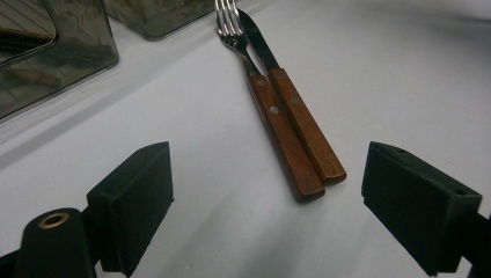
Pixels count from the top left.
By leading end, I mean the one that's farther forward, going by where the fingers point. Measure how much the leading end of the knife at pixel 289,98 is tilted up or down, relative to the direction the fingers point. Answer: Up by 34 degrees.
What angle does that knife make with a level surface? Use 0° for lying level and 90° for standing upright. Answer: 3 degrees.
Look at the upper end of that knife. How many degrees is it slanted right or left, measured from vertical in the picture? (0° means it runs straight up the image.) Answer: Left by 30 degrees.
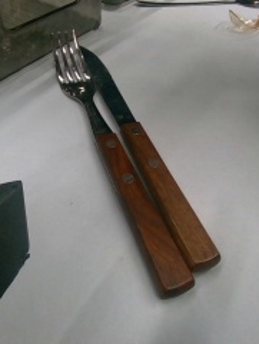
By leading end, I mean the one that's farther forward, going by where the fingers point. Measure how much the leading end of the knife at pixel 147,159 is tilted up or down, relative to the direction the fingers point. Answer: Up by 32 degrees.
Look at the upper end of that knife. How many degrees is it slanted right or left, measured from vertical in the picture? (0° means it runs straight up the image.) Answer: Left by 29 degrees.
